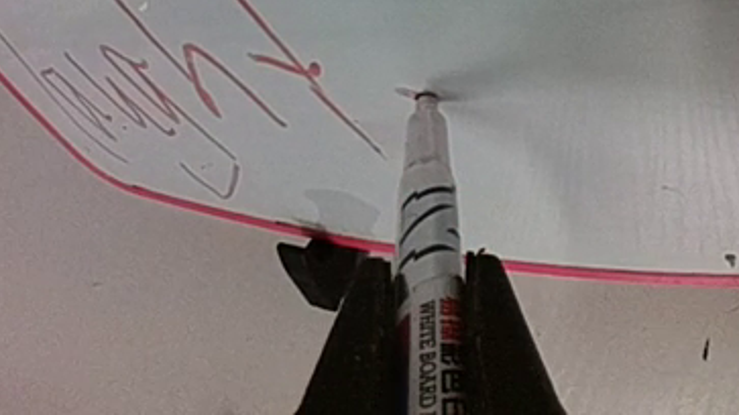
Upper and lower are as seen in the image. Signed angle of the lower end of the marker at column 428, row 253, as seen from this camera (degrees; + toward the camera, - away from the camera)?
57

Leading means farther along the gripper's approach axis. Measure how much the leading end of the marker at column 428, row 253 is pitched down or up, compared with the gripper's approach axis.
down by 16°

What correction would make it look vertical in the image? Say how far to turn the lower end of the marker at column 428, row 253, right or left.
turn it left by 1°

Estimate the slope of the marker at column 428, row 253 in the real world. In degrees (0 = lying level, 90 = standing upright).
44°

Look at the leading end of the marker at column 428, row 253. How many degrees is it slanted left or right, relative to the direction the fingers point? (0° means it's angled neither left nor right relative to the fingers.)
left by 1°

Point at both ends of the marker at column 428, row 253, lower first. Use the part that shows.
column 432, row 414 and column 425, row 92

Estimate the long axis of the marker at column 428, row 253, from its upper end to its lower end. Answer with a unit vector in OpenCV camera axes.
(-0.07, 0.55, -0.83)

